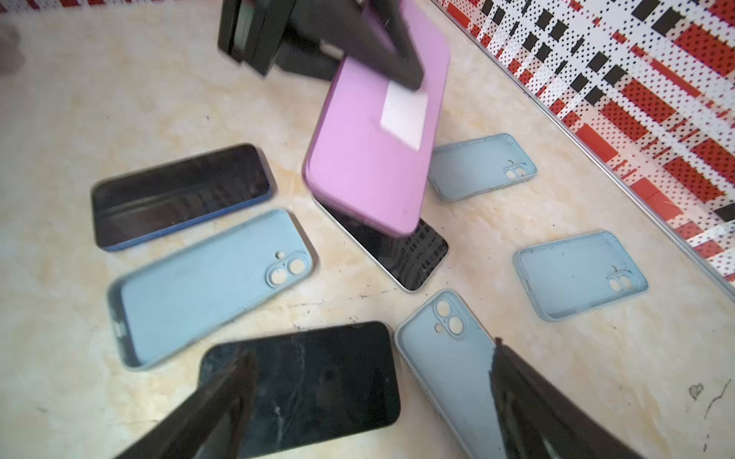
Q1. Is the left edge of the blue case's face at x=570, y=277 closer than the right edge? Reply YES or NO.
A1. YES

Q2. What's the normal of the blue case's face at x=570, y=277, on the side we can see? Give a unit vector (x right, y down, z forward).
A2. (0.14, -0.45, -0.88)

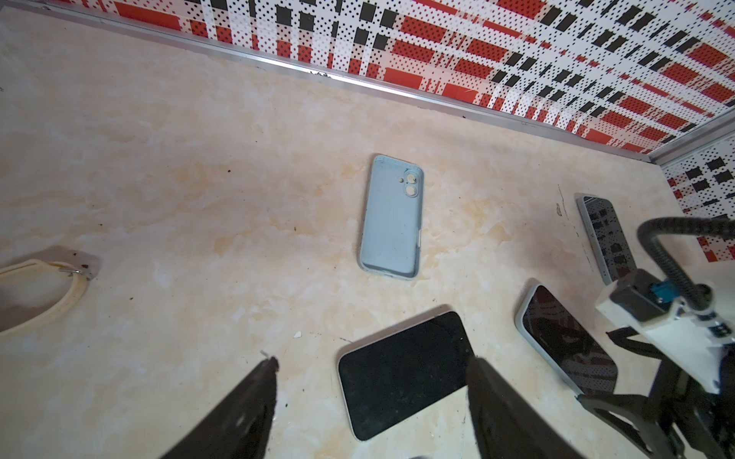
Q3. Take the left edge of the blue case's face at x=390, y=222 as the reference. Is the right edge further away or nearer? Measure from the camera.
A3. Further away.

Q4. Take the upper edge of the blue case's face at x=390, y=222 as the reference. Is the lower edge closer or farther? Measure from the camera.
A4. Closer.

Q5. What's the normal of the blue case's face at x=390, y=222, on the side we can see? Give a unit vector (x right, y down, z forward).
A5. (0.28, -0.36, -0.89)

